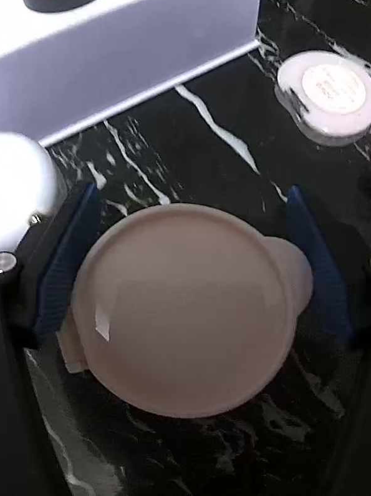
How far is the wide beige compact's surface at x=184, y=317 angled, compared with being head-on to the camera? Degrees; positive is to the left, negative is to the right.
4
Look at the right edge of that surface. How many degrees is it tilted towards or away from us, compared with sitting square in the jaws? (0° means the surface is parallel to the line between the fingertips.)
Towards by 3°.
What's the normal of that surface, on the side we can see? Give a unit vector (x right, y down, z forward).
[-0.07, -0.23, -0.97]
